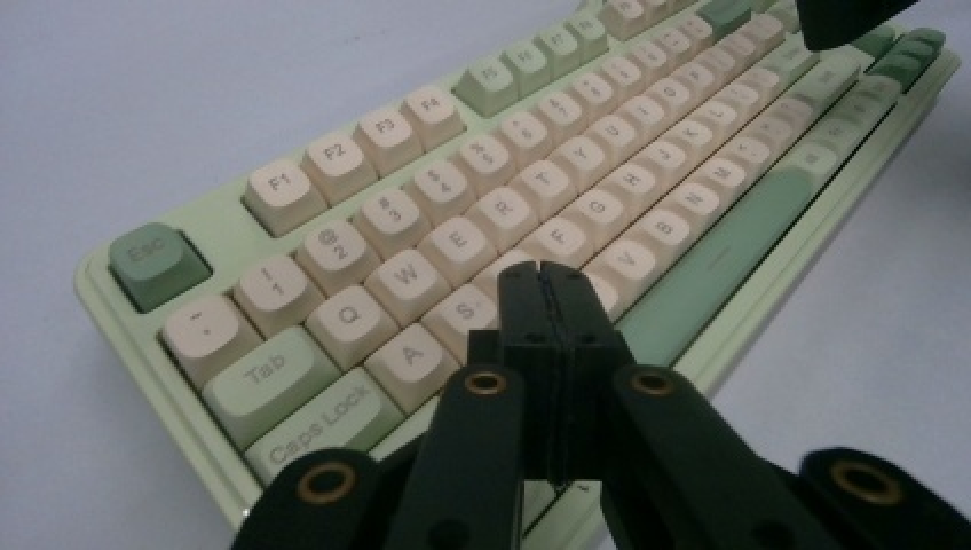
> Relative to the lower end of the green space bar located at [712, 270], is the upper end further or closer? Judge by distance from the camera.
further
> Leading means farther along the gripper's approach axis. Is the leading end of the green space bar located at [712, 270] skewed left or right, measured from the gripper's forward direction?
right
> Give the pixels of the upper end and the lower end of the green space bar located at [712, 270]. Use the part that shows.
[797, 169] and [636, 360]
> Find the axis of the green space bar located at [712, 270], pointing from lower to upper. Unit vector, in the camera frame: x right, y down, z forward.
x=0.69, y=-0.57, z=0.46
